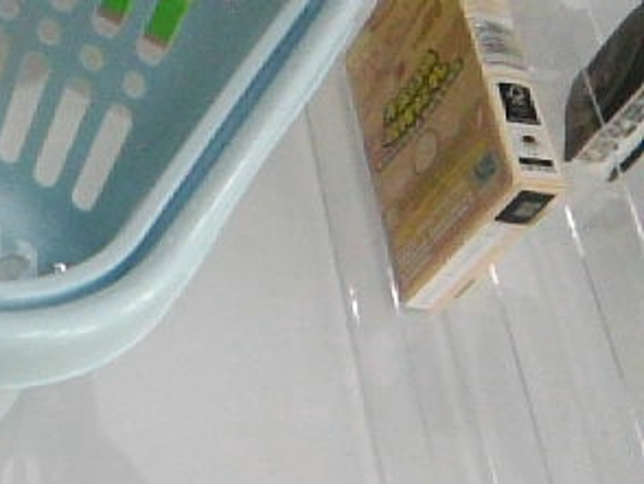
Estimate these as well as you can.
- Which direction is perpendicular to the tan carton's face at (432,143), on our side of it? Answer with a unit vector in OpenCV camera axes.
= [-0.87, -0.13, -0.47]
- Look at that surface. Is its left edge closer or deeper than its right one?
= deeper
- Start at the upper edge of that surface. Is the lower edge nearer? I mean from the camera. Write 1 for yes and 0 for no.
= 1
